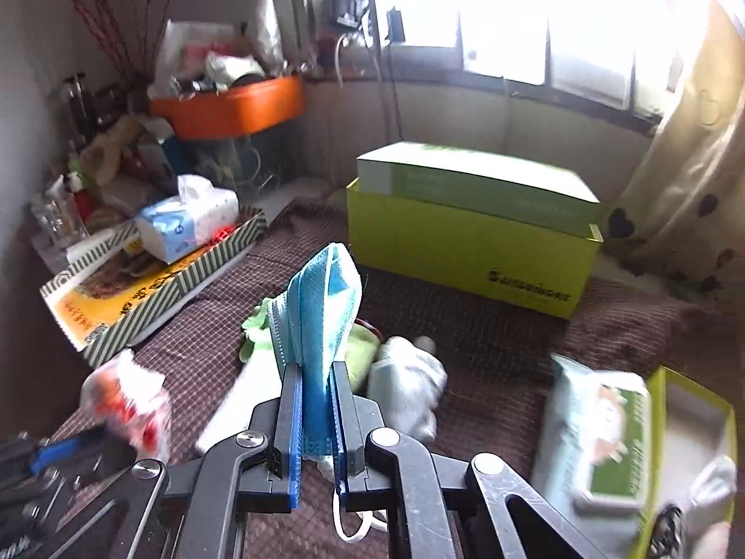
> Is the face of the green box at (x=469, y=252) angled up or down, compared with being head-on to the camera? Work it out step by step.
Normal (right, down, forward): (-0.39, 0.55, -0.74)
Result: Down.
